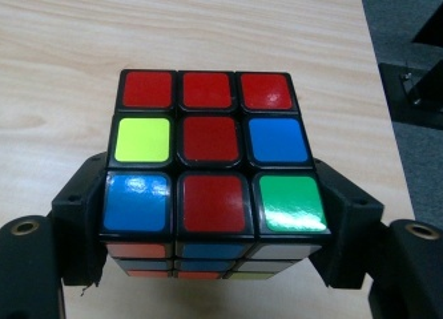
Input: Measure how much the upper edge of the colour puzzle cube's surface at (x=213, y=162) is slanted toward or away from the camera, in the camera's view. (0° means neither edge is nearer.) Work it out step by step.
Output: Normal (right, down, forward): [0.14, -0.47, -0.87]
Result: 28 deg away
